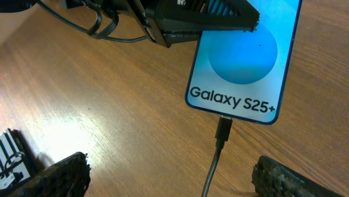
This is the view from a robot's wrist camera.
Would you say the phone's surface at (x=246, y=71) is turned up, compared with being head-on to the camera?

yes

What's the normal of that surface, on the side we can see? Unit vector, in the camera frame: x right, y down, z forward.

(-0.14, -0.10, -0.99)

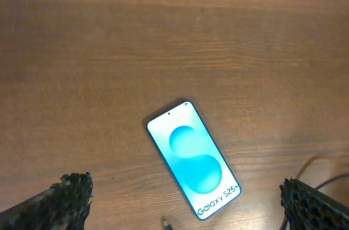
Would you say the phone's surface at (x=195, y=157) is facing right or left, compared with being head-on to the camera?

right

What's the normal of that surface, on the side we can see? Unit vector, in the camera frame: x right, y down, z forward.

(0.11, -0.13, -0.99)

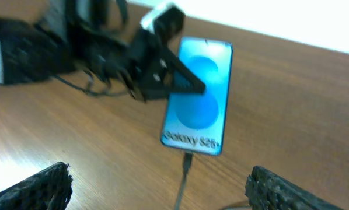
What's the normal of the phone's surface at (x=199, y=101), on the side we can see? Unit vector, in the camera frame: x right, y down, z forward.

(0.03, -0.30, -0.95)

